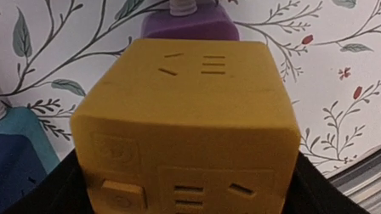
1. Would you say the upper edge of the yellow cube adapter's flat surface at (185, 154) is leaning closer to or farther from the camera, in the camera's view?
Closer to the camera
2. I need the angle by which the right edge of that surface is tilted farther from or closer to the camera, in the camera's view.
8 degrees closer to the camera
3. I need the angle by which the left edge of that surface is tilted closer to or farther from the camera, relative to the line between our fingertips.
6 degrees farther from the camera
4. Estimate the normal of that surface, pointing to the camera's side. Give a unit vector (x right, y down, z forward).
(-0.09, 0.51, -0.86)
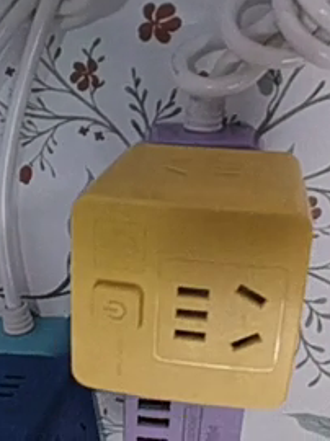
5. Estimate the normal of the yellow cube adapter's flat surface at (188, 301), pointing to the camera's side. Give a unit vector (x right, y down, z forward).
(-0.16, 0.33, -0.93)
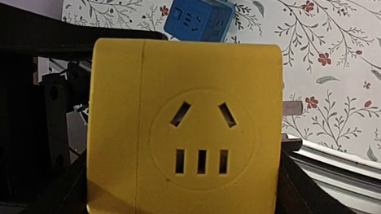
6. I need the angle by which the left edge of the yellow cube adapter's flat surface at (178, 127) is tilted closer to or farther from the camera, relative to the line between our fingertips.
2 degrees closer to the camera
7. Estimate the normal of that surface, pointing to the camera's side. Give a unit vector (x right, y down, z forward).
(0.06, 0.05, -1.00)
